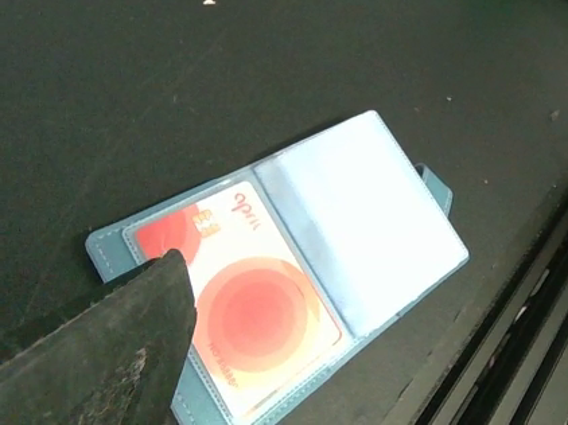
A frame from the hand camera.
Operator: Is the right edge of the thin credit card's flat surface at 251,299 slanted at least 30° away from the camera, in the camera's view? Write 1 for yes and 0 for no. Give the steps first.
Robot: Normal (right, down, forward): (0.29, -0.30, -0.91)
Result: 0
